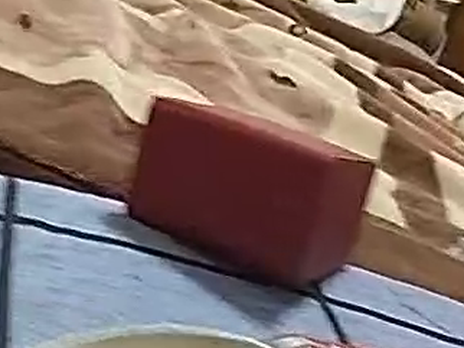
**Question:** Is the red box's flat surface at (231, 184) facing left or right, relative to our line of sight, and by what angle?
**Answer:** 22 degrees left

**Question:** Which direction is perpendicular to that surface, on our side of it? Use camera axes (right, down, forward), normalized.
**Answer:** x=-0.38, y=0.05, z=-0.92

